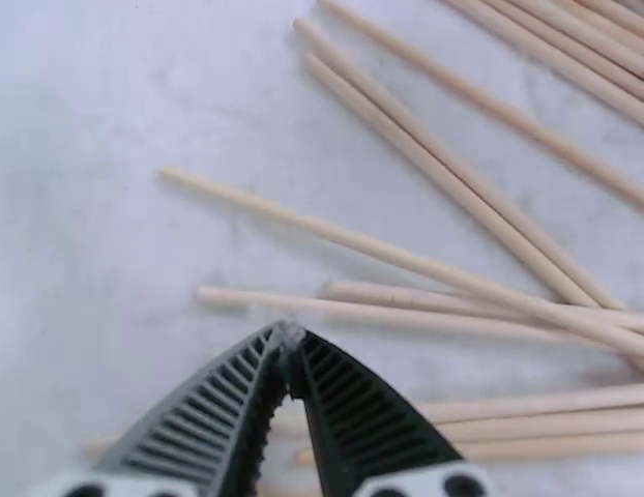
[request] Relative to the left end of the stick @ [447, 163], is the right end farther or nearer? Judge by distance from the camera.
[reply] Nearer.
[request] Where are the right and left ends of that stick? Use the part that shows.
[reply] [605, 318] and [298, 17]
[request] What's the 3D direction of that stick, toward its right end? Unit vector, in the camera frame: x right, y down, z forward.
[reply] [0.64, 0.73, -0.23]
